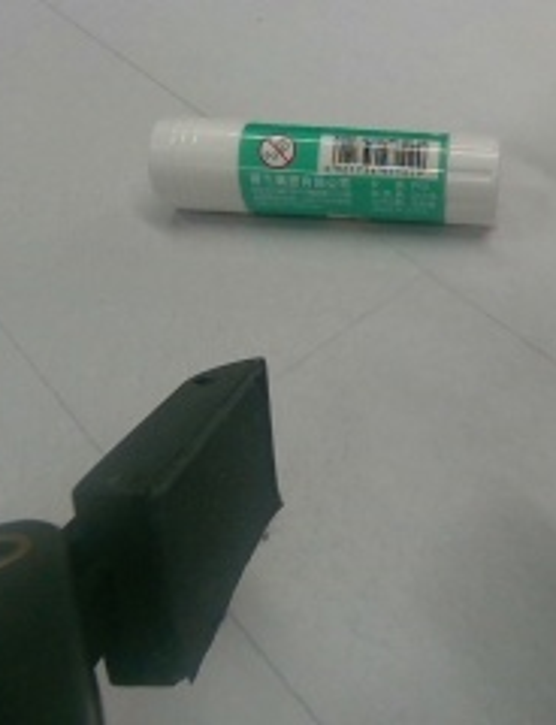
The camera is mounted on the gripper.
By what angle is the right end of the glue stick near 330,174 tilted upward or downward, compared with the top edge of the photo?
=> down by 5°
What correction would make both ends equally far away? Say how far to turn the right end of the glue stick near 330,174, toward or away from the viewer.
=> turn it away from the viewer by 12°
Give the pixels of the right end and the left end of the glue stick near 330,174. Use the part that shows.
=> 496,189 and 149,158
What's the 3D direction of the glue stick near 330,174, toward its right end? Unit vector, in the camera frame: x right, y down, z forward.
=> x=0.96, y=0.09, z=-0.26
